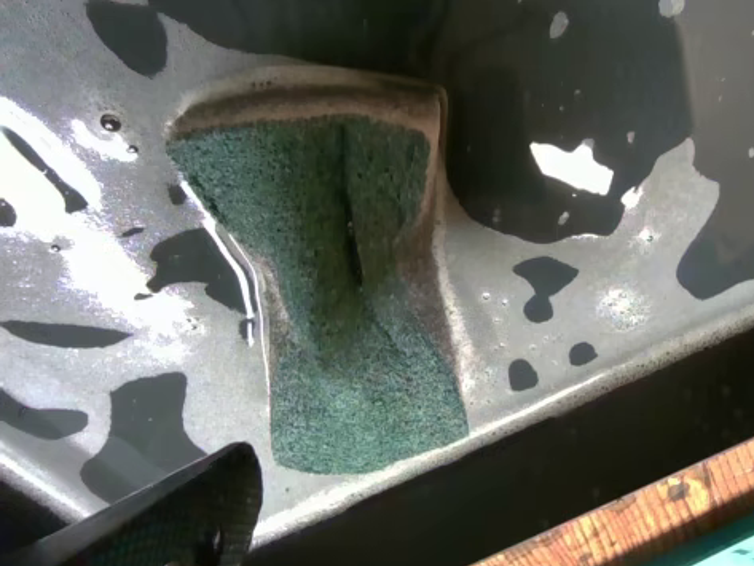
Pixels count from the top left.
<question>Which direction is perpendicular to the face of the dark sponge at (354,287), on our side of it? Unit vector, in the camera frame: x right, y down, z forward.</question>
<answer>[0.09, 0.51, -0.85]</answer>
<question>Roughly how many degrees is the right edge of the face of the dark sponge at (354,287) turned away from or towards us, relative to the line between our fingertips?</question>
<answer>Away by 18°</answer>
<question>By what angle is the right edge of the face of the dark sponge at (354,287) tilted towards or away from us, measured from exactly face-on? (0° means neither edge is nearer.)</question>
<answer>Away by 3°</answer>
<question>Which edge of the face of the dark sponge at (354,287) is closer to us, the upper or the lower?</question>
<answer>Upper</answer>
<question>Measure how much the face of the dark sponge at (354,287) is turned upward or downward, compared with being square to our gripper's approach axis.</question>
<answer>Down by 7°</answer>
